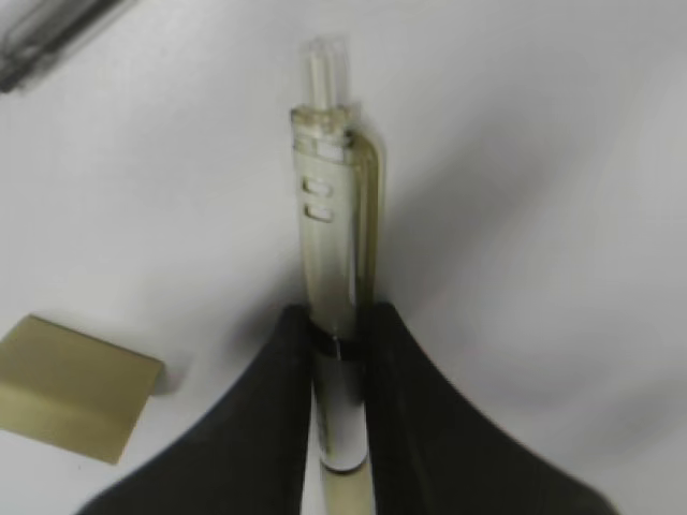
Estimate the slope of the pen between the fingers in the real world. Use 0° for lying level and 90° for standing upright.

3°

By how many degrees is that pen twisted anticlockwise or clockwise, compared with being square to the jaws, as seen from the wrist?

2° anticlockwise

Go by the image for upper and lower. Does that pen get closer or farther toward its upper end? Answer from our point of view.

closer

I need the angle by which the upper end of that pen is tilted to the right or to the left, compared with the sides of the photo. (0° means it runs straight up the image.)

2° left

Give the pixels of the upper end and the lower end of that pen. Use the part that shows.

(327, 39) and (346, 471)

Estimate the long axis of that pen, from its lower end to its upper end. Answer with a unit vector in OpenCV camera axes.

(-0.03, -0.90, -0.43)

